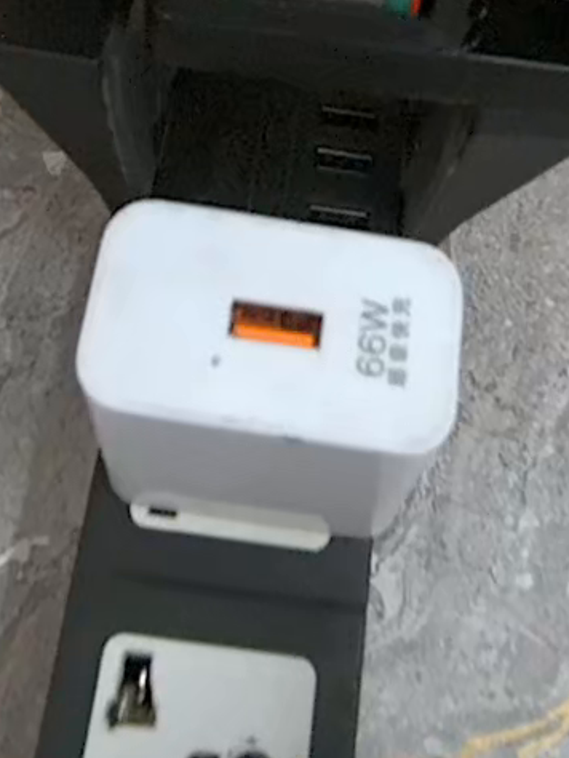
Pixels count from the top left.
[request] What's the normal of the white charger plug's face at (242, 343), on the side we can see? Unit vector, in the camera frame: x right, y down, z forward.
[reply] x=0.03, y=-0.22, z=-0.98
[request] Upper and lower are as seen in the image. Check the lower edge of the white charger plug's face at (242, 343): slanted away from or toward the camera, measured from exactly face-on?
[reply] Toward
